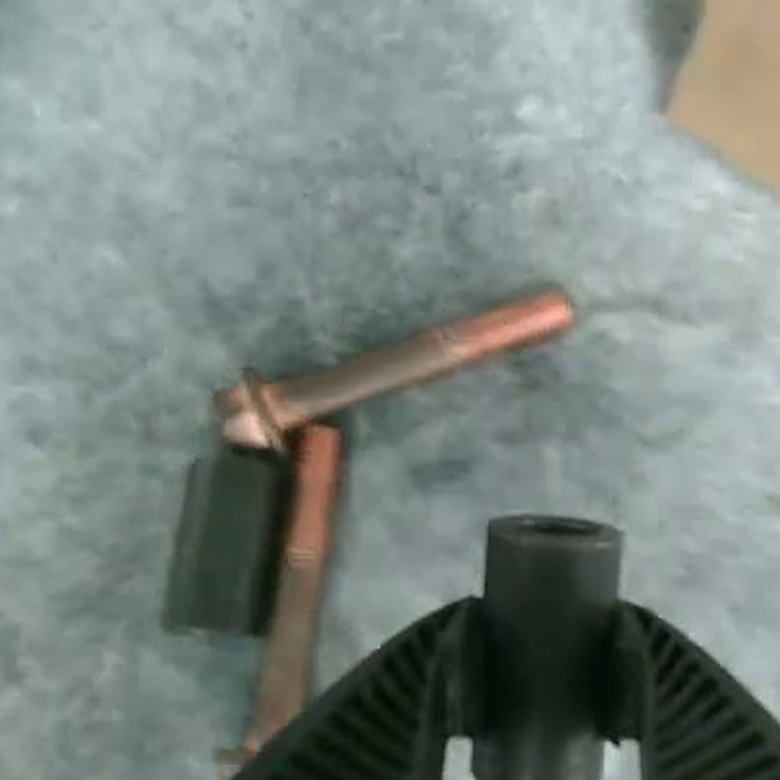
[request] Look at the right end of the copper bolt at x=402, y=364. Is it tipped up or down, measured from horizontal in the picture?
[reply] up
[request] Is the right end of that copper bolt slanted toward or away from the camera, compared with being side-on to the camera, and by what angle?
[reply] away by 6°
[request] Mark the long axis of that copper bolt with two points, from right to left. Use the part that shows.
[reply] x=571, y=304 and x=219, y=427
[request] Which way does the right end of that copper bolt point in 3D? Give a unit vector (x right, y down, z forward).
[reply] (0.93, -0.35, 0.07)
